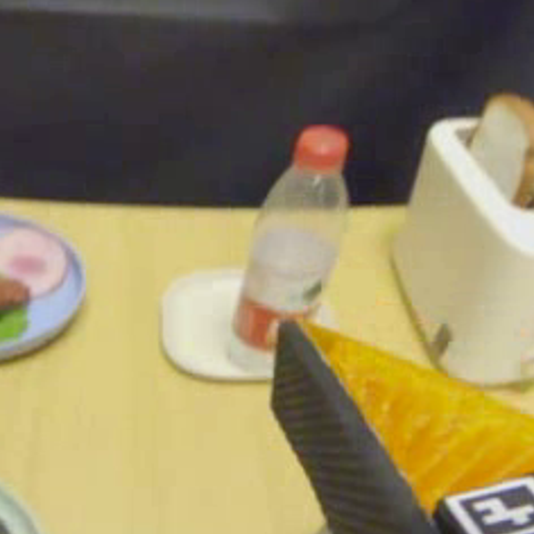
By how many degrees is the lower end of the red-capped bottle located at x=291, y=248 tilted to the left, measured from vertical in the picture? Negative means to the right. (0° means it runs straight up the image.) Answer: 20
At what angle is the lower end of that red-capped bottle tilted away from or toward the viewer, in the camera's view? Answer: away from the viewer by 32°
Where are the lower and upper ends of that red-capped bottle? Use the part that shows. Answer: x=244, y=367 and x=331, y=126
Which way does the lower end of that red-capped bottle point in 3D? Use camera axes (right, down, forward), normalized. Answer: (-0.23, 0.80, 0.55)
